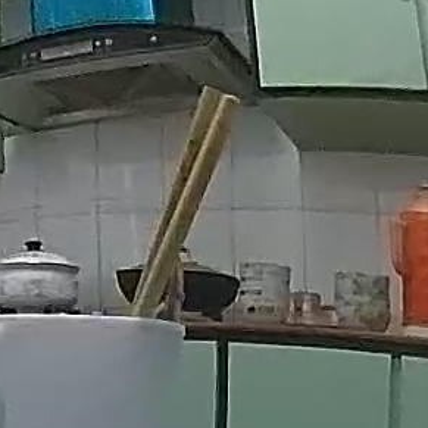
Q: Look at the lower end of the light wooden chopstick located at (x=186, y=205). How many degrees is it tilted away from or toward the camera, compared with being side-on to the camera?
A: Away from the camera by 6 degrees.
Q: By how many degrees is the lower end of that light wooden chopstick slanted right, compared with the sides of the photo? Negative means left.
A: -22
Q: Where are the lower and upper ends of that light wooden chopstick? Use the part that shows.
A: (x=140, y=317) and (x=231, y=94)
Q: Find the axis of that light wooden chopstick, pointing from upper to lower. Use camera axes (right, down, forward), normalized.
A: [-0.39, 0.92, 0.10]
